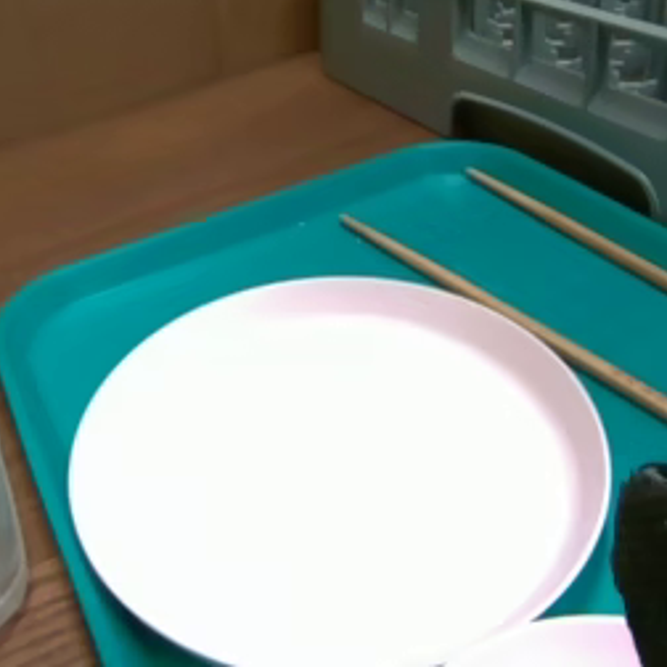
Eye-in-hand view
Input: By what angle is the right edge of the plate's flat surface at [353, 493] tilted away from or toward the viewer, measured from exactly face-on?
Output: 3° toward
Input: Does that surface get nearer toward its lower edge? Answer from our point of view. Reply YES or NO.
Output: YES
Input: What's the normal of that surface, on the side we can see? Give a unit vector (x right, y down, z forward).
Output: x=-0.06, y=-0.77, z=-0.64
